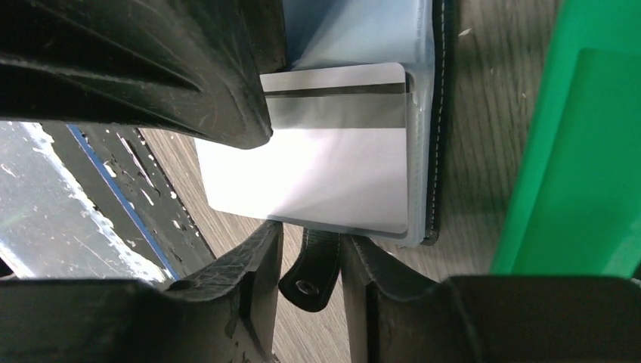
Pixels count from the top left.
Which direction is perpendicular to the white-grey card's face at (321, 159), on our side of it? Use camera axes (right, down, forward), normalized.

[-0.41, 0.43, -0.81]

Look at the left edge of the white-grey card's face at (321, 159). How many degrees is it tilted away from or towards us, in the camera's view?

26 degrees away

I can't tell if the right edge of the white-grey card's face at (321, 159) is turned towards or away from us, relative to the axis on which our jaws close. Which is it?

Towards

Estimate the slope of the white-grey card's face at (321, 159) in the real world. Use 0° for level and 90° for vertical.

7 degrees

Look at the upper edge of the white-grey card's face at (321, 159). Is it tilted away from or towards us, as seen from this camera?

Towards

